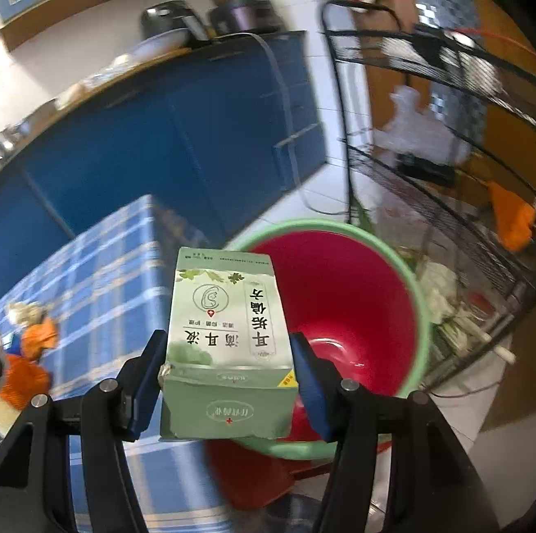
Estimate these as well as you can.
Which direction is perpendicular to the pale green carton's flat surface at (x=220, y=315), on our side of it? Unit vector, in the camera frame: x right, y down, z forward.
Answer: (0.24, -0.72, -0.65)
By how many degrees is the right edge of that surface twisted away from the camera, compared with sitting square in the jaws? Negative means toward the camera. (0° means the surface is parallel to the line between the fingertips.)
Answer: 7
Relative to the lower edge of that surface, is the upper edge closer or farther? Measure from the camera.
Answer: farther
